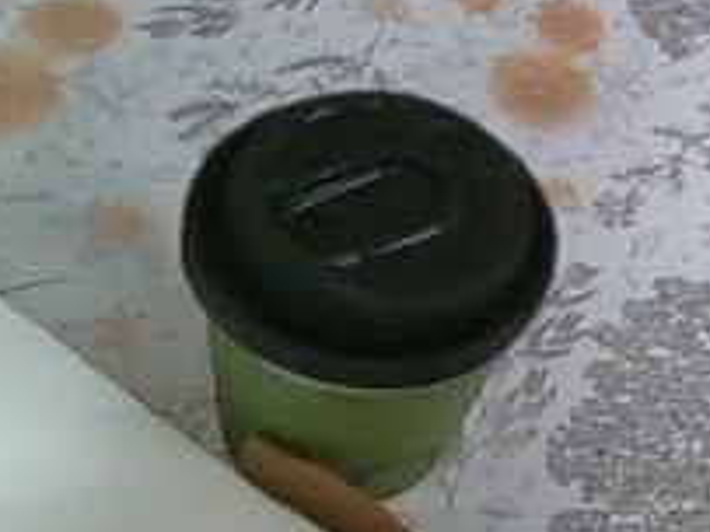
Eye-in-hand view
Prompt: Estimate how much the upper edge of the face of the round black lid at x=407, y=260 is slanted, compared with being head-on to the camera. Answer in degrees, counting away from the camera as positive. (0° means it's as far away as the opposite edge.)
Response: 36

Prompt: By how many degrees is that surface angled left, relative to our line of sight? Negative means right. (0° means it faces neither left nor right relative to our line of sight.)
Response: -10

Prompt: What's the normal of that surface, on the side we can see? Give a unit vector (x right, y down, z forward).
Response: (0.11, -0.58, -0.81)

